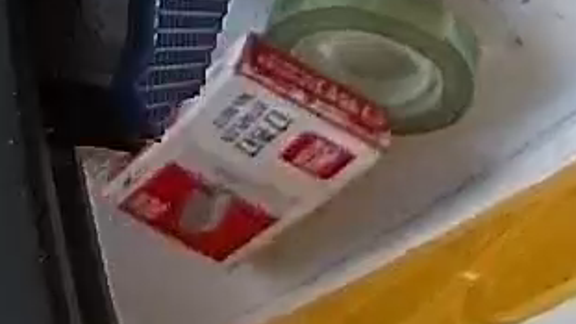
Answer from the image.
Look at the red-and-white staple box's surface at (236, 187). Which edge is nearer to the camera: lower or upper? Upper.
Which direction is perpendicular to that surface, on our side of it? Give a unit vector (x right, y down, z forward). (-0.14, 0.73, -0.67)
